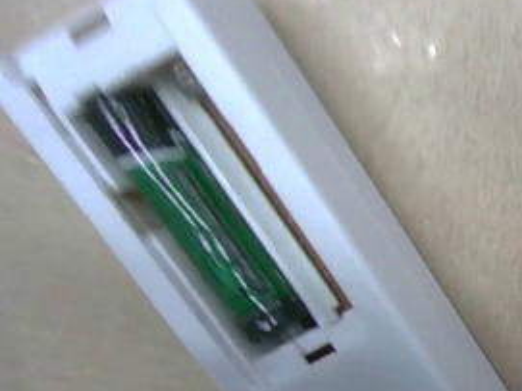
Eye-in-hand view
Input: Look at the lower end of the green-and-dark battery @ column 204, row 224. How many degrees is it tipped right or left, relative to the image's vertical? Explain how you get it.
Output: Ends: lower column 288, row 339; upper column 107, row 93
Result: 36 degrees right
